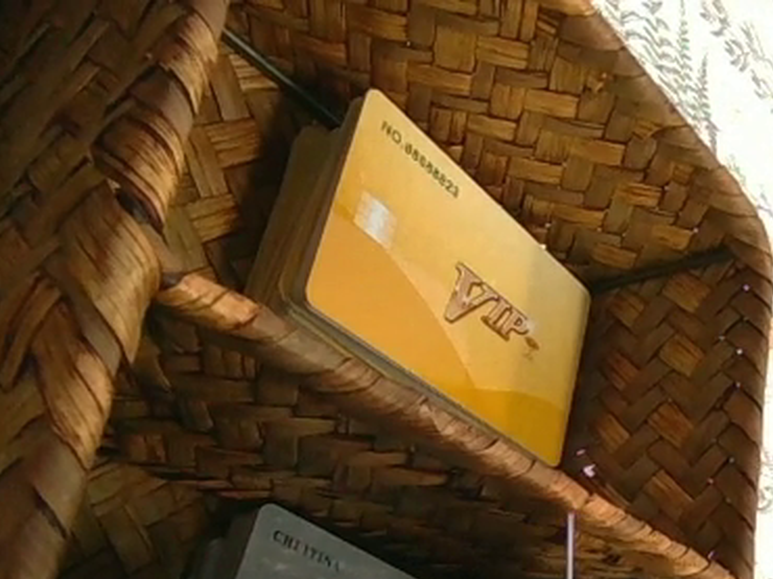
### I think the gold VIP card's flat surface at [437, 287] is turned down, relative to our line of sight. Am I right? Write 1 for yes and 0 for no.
0

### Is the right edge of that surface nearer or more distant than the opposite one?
more distant

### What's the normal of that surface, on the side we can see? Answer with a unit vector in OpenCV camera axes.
x=0.68, y=-0.21, z=-0.71

